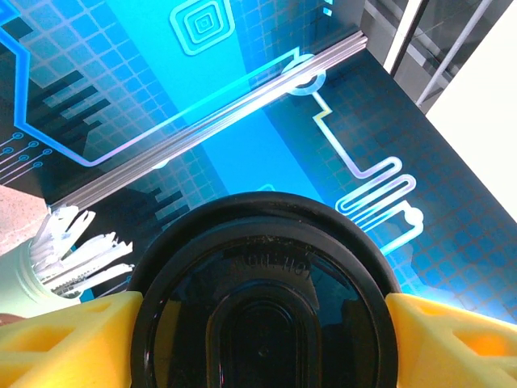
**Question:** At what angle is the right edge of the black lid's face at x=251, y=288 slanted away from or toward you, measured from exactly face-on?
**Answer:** 0°

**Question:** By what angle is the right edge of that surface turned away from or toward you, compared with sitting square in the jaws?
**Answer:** 2° away

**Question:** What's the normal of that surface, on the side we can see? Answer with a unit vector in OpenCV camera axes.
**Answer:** [0.02, -0.10, -0.99]

